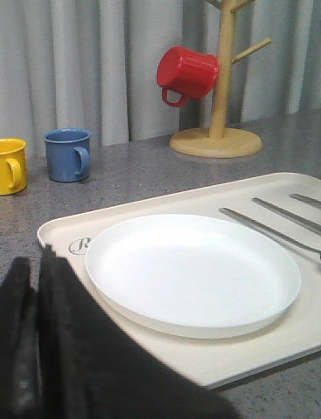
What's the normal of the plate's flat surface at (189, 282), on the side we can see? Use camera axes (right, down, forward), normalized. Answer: (0.01, -0.90, -0.44)
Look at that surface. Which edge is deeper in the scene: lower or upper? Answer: upper
